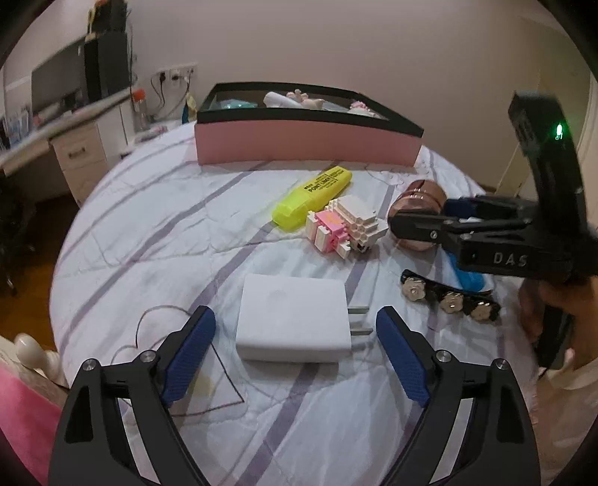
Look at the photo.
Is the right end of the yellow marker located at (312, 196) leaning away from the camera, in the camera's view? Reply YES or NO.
YES

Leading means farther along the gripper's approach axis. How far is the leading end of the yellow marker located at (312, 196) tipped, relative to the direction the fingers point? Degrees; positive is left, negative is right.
-39

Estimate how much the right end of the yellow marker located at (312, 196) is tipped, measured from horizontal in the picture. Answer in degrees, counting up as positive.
37

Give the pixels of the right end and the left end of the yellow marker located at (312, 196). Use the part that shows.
(348, 169) and (275, 223)

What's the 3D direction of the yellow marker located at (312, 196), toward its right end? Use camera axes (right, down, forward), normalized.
[0.57, -0.53, 0.63]

